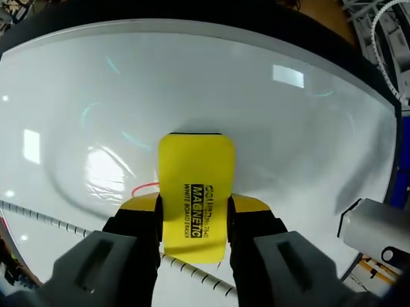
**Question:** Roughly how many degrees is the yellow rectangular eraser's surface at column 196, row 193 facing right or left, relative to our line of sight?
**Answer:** 0°

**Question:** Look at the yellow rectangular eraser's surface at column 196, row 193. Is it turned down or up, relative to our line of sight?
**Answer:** down

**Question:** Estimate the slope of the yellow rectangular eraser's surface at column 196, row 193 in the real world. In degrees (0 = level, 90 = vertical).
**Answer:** 3°

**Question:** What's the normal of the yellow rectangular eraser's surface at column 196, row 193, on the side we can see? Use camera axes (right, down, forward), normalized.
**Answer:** x=0.06, y=0.13, z=-0.99

